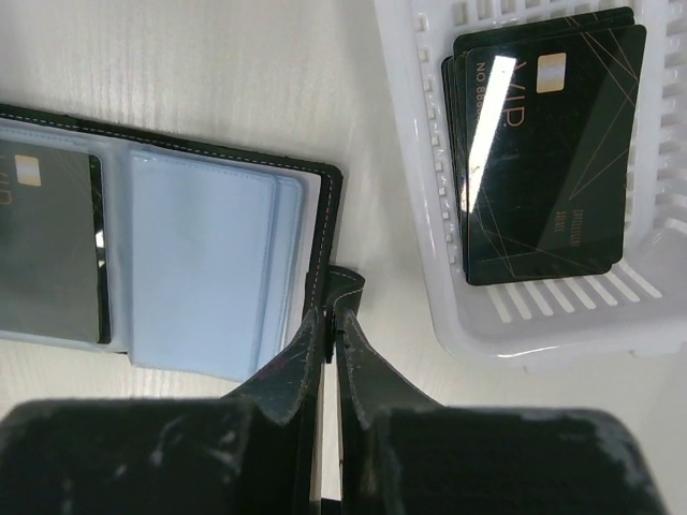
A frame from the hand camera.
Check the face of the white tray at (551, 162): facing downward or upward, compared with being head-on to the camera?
Down

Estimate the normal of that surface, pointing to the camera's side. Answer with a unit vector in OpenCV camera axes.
[-0.05, 0.38, -0.92]

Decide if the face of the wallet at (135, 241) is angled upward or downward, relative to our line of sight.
Down

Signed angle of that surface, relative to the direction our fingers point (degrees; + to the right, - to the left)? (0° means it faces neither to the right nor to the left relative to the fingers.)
-5

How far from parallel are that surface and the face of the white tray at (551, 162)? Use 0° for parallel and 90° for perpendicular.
2 deg

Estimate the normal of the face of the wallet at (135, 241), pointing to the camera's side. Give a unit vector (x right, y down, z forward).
[-0.06, 0.35, -0.93]

